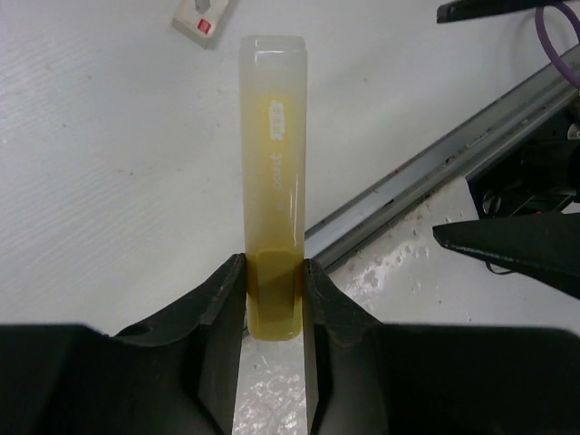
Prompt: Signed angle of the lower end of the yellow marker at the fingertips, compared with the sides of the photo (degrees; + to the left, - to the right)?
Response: 0

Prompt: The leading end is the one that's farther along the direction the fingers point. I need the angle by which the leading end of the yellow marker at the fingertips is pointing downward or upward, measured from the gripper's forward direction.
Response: upward by 53°

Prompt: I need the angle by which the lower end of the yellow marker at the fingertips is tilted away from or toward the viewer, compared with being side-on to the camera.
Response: away from the viewer by 11°

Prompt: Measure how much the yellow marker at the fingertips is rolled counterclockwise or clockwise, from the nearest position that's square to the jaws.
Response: clockwise by 1°

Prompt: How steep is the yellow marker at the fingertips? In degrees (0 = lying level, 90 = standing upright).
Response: 5°

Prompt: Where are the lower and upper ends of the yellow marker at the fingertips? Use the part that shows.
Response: (273,340) and (275,36)

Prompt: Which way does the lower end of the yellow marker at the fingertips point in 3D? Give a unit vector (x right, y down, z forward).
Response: [-0.02, 0.97, 0.22]

